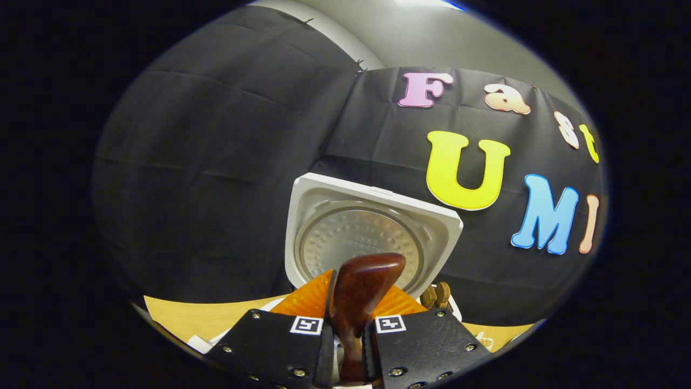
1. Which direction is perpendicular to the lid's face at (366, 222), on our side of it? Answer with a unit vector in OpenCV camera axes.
[-0.20, 0.13, -0.97]
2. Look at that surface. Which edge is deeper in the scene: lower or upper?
Lower
